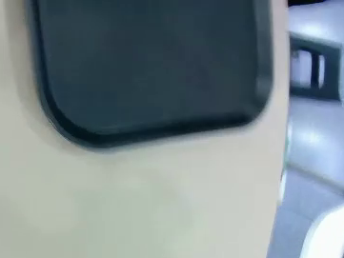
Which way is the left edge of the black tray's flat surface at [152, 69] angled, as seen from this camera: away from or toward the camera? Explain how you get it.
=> Normal (right, down, forward): x=0.59, y=0.16, z=-0.79
Result: Toward
